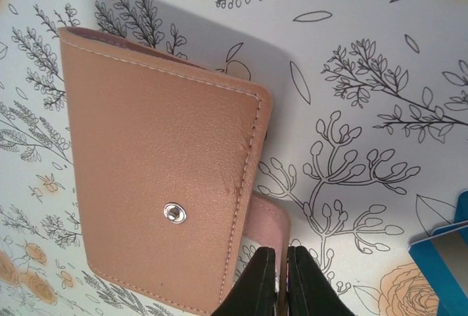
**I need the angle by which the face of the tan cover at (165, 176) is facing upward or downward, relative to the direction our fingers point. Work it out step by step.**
Normal (right, down, forward): [-0.38, 0.38, -0.84]
Fingers: [0.17, -0.42, 0.89]
Result: Upward by 2 degrees

